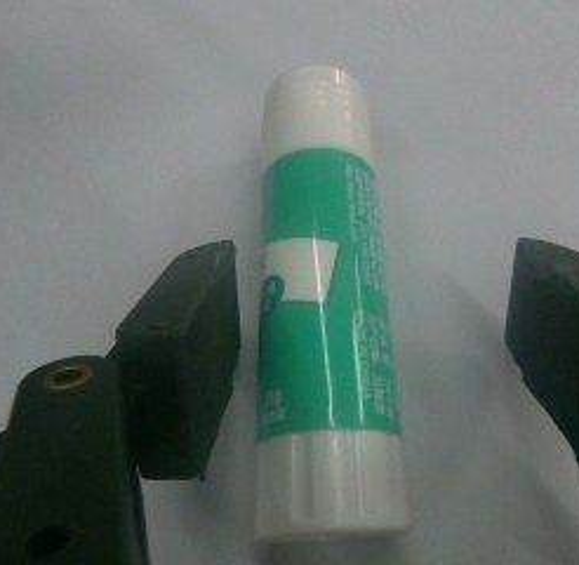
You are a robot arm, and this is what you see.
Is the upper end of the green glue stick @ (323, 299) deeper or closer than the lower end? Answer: Deeper
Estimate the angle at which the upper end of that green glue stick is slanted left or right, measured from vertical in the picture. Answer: Left by 1 degree
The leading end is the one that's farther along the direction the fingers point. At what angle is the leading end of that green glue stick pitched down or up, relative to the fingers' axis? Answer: Up by 43 degrees
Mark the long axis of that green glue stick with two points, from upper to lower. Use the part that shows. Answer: (319, 67) and (327, 537)
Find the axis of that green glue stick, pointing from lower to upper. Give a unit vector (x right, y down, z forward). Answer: [0.02, -0.88, 0.48]
